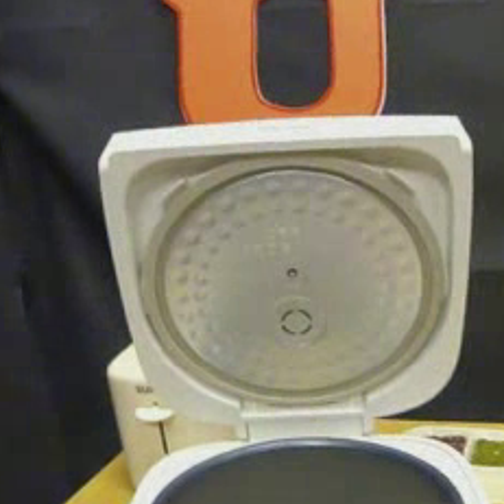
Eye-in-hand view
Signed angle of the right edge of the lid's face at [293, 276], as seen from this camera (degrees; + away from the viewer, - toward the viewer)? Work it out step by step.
Normal (right, down, forward): [-0.10, 0.33, -0.94]
Result: -3
